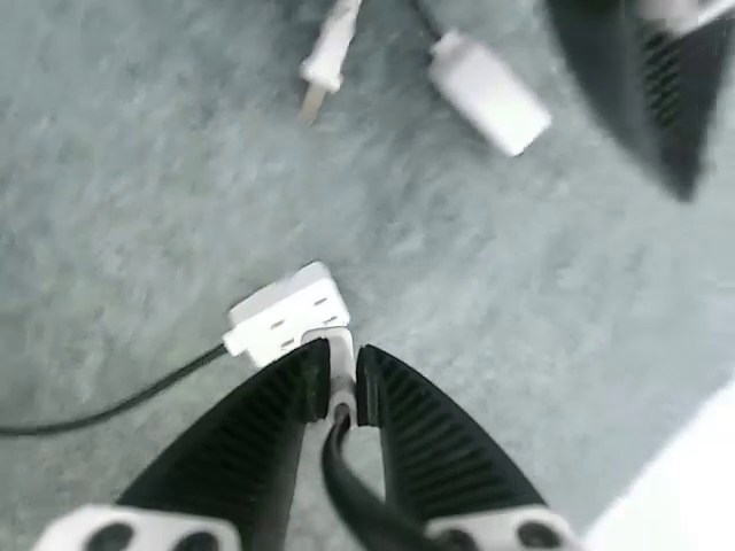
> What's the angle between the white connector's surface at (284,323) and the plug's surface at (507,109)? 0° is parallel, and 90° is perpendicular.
4 degrees
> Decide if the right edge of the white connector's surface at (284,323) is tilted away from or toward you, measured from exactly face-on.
away
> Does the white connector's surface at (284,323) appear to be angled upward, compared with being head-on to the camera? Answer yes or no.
no
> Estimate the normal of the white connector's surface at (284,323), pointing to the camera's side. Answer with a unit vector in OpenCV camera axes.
x=0.30, y=0.43, z=-0.85
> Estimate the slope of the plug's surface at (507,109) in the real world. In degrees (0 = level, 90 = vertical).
4 degrees
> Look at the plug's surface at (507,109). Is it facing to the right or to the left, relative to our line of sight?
right
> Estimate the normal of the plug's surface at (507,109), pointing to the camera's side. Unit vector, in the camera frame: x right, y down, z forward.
x=0.23, y=0.42, z=-0.88
